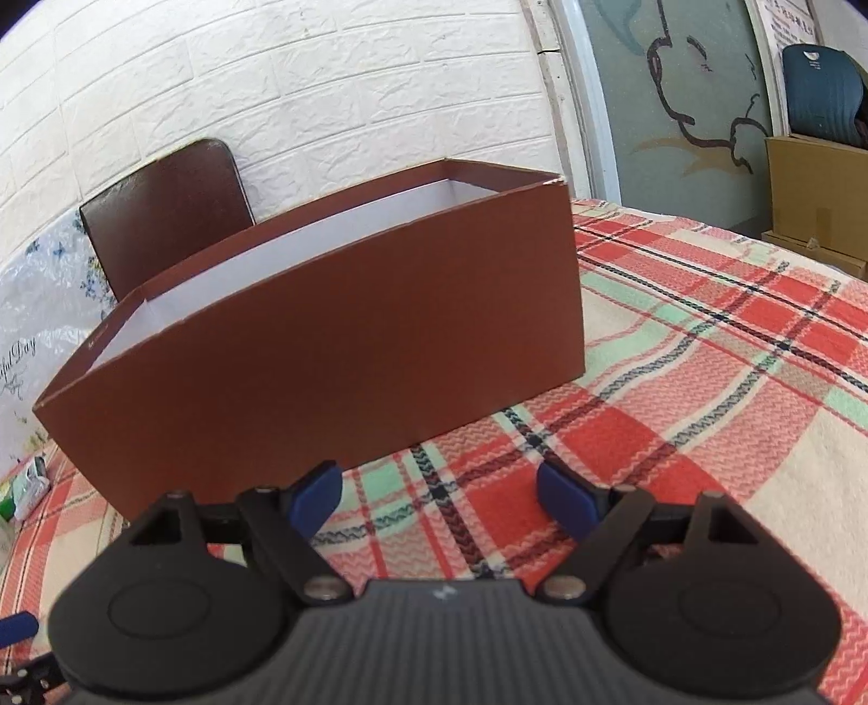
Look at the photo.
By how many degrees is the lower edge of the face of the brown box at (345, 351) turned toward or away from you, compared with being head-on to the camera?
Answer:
29 degrees away.
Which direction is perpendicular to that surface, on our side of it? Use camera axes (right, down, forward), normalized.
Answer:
x=0.28, y=0.49, z=-0.83
